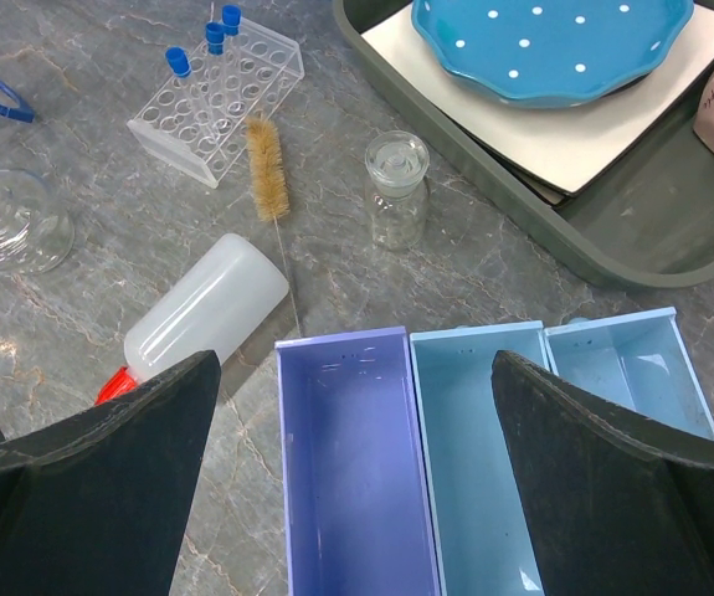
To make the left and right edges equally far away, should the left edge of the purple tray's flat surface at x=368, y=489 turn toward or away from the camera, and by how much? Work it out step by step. Normal (right, down, forward): x=-0.05, y=-0.30, z=-0.95
Result: Turn it 2 degrees toward the camera.
